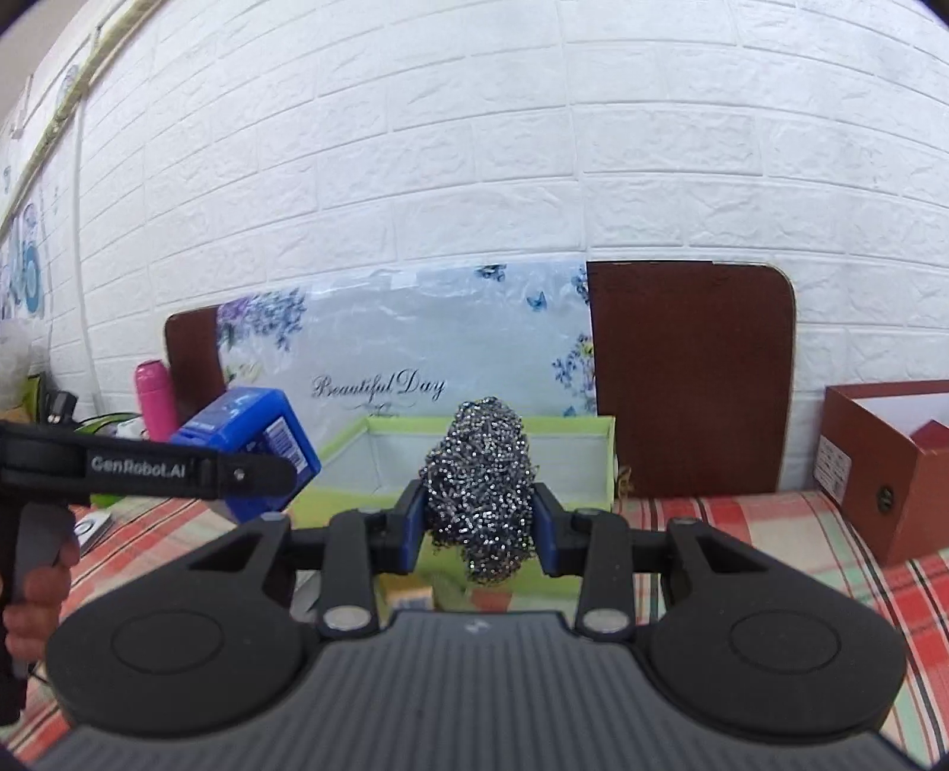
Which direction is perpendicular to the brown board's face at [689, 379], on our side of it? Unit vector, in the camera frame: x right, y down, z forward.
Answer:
(-0.28, 0.25, -0.93)
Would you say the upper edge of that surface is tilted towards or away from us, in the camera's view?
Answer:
Towards us.
